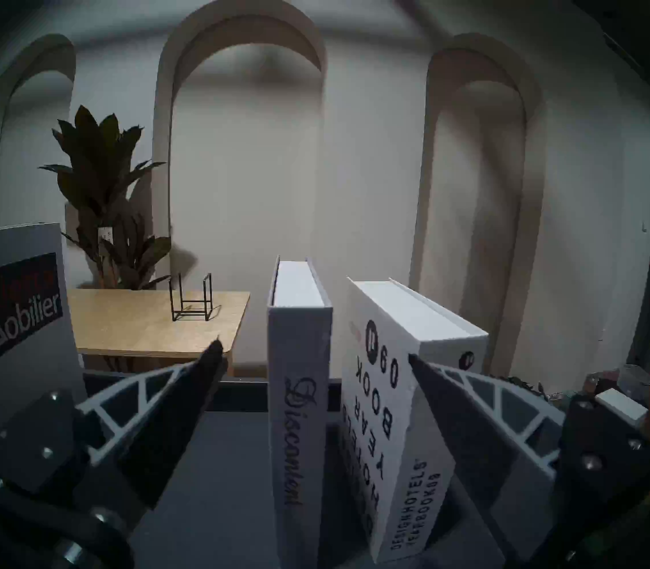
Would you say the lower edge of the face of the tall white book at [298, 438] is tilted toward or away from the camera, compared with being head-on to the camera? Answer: away
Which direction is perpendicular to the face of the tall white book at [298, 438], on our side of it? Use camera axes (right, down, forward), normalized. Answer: [0.12, 0.24, -0.96]
